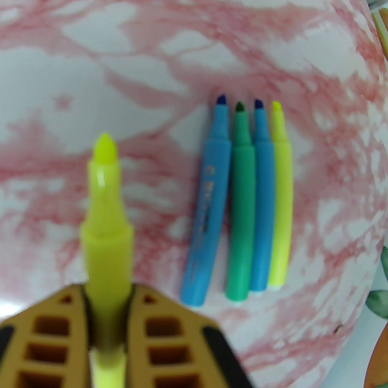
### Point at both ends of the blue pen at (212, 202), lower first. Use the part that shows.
(191, 306) and (221, 95)

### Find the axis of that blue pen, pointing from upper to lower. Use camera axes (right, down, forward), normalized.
x=-0.13, y=0.99, z=0.03

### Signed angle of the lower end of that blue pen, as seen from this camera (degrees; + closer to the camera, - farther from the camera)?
-3

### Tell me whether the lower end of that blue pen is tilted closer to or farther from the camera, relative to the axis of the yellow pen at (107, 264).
Closer.

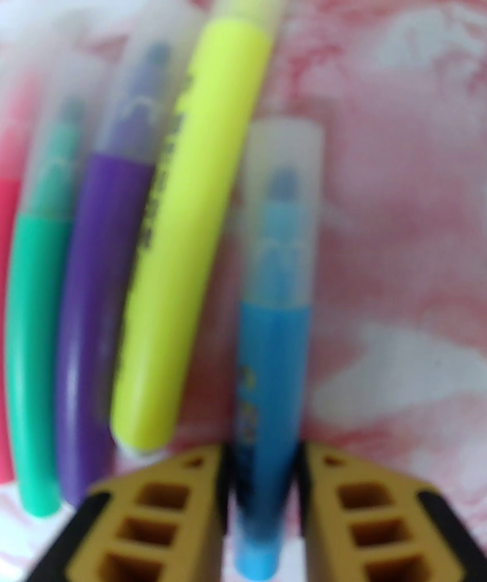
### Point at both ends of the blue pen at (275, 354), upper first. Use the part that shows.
(290, 118) and (255, 580)

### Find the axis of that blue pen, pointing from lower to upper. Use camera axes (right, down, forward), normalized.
x=0.06, y=-0.98, z=-0.17

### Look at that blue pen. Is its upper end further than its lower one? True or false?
False.

